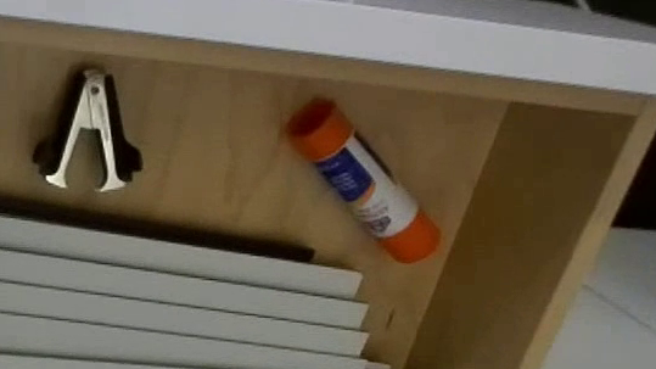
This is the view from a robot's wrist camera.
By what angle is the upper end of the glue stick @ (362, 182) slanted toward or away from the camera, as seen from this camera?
31 degrees toward

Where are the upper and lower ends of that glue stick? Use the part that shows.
(301, 109) and (426, 257)

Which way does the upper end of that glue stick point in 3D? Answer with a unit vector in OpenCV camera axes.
[-0.56, -0.67, -0.49]

